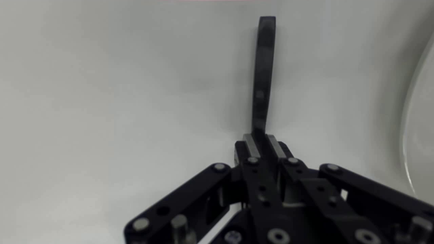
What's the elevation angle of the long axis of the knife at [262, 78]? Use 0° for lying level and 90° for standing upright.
0°
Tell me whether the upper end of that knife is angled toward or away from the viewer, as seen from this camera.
toward
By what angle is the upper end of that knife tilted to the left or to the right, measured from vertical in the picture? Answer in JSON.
{"direction": "right", "degrees": 5}
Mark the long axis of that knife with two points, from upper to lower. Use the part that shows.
[267, 16] and [258, 134]
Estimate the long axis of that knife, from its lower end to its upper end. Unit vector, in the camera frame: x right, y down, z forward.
x=0.01, y=-0.94, z=-0.34
